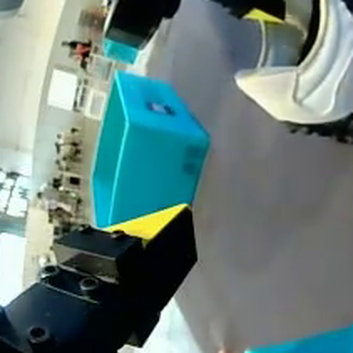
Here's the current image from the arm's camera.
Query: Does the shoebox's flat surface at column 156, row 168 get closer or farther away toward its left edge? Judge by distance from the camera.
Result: closer
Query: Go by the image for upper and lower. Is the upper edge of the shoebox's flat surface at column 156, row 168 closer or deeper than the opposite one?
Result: closer
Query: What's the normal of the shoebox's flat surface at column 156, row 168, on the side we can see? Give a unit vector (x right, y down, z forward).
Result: (0.24, 0.43, -0.87)
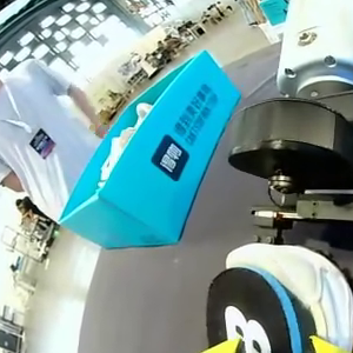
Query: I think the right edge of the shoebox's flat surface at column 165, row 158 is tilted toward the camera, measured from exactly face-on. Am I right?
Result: no
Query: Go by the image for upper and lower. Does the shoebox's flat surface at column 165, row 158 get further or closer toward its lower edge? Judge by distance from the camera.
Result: closer
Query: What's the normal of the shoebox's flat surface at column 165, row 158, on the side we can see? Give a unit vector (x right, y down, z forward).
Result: (0.60, -0.21, -0.77)
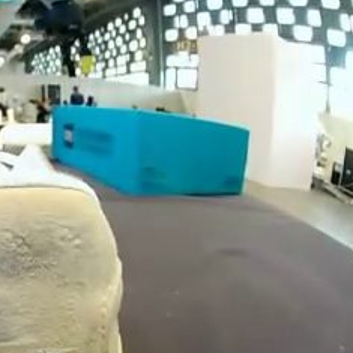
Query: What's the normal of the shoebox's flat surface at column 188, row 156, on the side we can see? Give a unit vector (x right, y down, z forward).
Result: (0.65, 0.26, -0.71)
